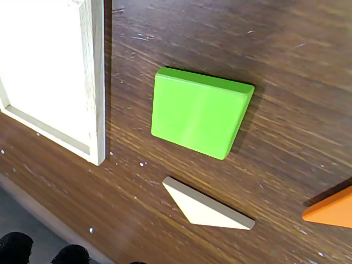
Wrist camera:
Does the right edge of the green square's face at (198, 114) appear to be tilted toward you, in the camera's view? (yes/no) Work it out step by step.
Normal (right, down, forward): x=-0.46, y=0.58, z=-0.67
Result: Yes

